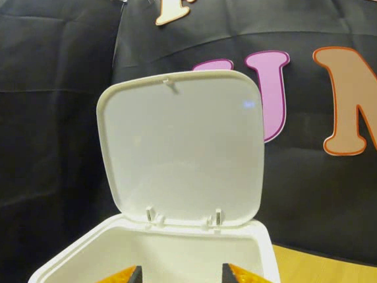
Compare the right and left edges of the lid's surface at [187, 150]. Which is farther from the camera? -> the left edge
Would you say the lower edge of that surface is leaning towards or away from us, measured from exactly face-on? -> away from us
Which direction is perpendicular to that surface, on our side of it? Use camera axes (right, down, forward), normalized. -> x=-0.19, y=0.16, z=-0.97
